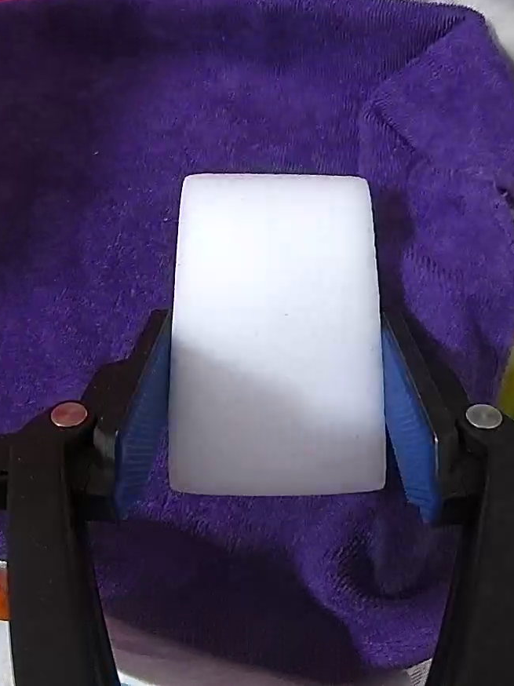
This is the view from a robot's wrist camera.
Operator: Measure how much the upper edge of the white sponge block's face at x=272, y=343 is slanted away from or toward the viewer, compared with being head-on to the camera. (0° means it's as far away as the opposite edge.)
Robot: 5 degrees away from the viewer
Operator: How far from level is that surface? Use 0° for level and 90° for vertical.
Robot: 7 degrees
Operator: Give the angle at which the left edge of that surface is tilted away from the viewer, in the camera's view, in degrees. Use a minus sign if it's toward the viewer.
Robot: 1
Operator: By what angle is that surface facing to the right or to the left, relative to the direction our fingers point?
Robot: 1 degree to the left
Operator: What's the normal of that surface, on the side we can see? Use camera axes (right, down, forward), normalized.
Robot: [-0.05, -0.10, -0.99]
